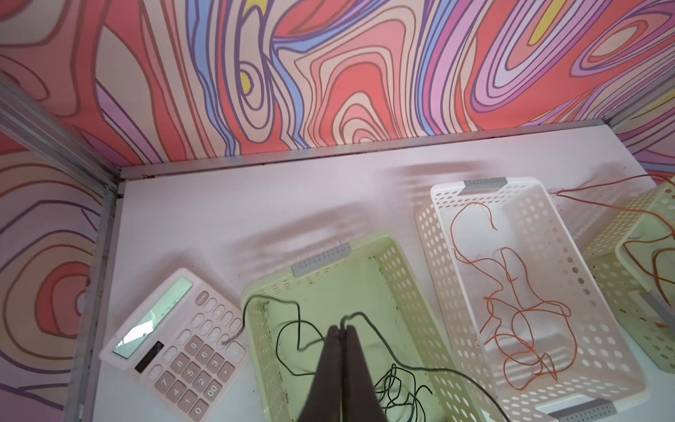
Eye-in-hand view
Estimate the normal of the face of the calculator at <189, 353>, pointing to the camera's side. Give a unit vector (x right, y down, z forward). x=0.20, y=-0.31, z=-0.93
